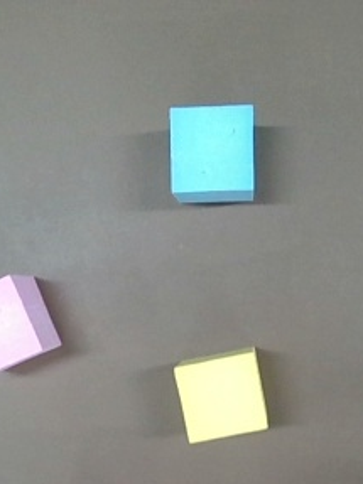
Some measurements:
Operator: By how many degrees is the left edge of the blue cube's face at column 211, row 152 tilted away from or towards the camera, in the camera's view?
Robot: Away by 2 degrees.
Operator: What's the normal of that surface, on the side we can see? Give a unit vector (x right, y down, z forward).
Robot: x=-0.07, y=-0.07, z=-0.99
